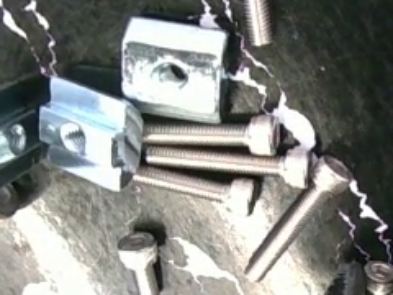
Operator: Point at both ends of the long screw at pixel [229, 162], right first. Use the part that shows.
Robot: [311, 170] and [143, 154]
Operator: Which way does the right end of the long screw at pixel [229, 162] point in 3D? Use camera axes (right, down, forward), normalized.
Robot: (0.94, 0.08, -0.32)
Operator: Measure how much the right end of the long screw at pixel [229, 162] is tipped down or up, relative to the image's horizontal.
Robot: down by 5°
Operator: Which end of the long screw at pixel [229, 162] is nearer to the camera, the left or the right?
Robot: right
